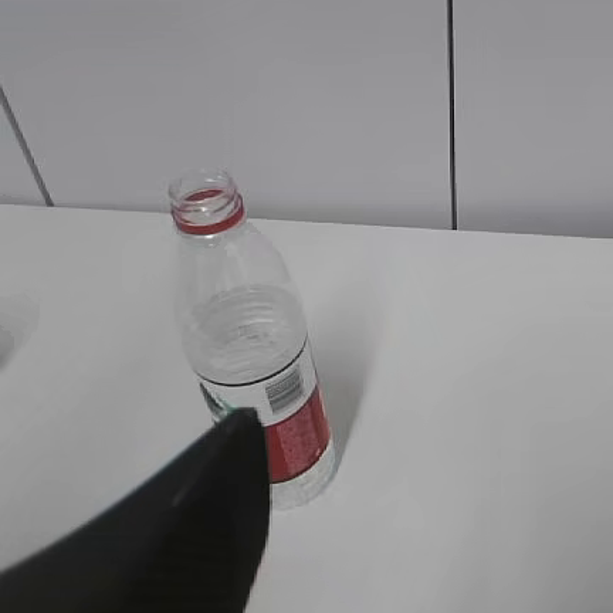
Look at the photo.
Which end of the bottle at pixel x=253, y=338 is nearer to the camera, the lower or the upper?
the upper end

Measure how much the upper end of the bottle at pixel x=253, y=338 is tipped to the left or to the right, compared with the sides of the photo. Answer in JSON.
{"direction": "left", "degrees": 24}

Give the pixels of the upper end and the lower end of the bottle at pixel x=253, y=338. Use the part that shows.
x=181, y=178 and x=322, y=494

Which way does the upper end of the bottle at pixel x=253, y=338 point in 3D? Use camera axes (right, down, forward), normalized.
x=-0.29, y=-0.78, z=-0.55

